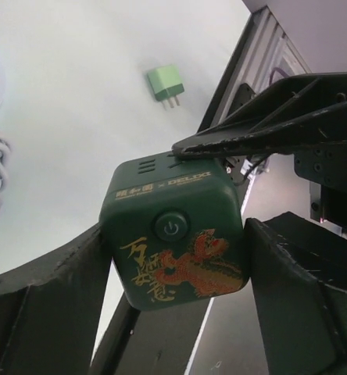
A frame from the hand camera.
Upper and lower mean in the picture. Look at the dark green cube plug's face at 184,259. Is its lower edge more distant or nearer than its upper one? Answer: More distant
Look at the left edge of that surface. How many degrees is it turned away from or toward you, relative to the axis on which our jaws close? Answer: 3° toward me
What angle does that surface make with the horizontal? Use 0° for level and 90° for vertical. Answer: 42°
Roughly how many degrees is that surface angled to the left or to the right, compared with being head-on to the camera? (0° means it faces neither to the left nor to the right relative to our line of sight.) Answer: 4° to the right
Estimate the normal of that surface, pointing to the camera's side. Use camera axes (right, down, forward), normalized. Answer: x=0.03, y=0.34, z=-0.94
